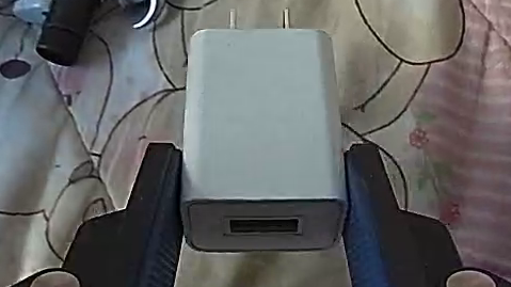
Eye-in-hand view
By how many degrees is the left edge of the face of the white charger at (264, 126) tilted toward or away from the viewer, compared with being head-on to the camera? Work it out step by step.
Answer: Normal (right, down, forward): [-0.01, -0.57, -0.82]
Result: 0°
